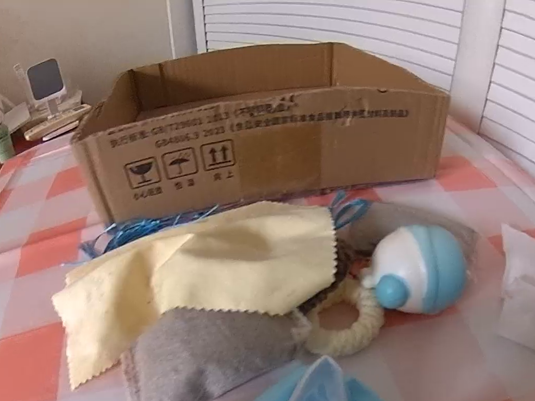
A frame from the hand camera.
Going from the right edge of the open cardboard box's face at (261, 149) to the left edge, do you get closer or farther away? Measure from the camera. closer
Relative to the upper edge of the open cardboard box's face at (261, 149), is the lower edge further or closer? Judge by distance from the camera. further
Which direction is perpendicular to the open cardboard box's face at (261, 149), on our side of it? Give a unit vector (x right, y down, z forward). (0.21, 0.53, -0.82)
